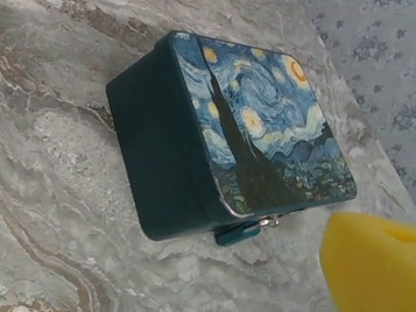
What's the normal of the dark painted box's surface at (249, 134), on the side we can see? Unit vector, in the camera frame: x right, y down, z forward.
[0.73, -0.35, -0.59]

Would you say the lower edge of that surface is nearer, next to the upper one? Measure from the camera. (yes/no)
Yes

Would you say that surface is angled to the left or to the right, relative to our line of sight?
Right

